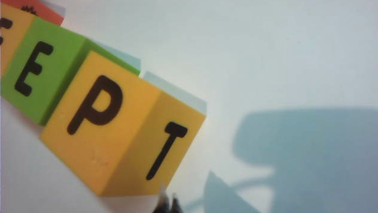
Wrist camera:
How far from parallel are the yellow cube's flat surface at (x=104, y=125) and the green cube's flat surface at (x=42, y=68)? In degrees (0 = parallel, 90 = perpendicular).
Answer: 0°
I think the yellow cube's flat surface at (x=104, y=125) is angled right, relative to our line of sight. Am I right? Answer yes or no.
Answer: no
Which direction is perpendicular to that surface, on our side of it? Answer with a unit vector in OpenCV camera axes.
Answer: [-0.41, -0.24, -0.88]
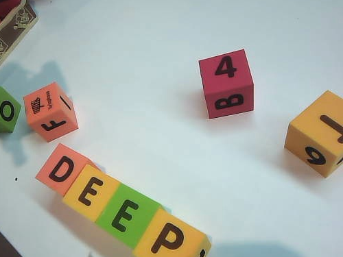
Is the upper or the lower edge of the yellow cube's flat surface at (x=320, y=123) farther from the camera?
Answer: the upper edge
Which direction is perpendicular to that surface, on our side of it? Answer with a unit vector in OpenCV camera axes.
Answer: [-0.22, -0.50, -0.84]
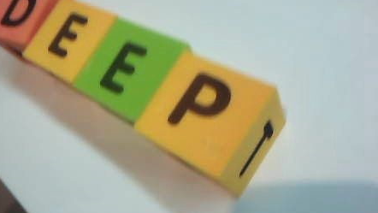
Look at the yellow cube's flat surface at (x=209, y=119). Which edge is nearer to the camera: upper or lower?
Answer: the lower edge
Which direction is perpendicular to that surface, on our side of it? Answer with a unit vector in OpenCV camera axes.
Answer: [-0.27, -0.38, -0.88]
